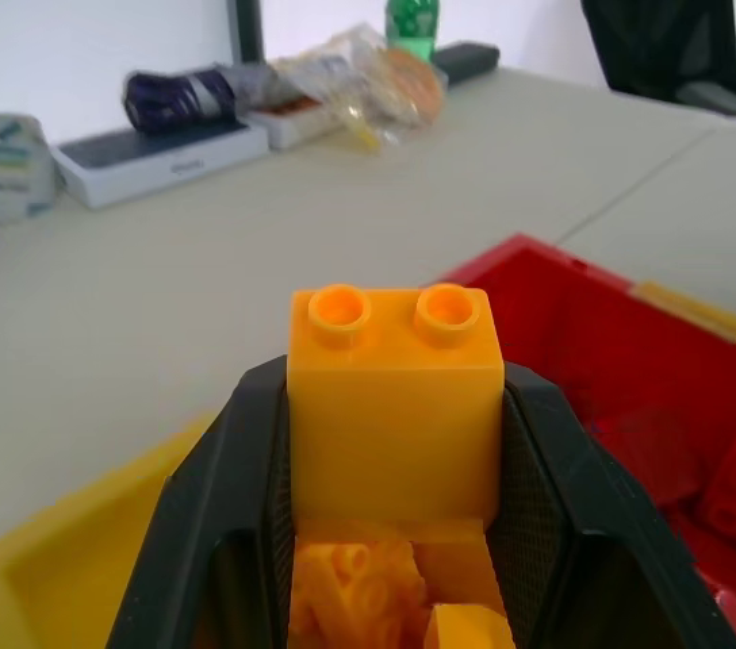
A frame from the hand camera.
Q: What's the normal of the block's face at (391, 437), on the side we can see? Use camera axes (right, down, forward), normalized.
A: [0.02, 0.13, -0.99]
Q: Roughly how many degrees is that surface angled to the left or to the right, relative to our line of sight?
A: to the right by 3 degrees
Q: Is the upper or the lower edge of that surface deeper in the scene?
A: the lower edge
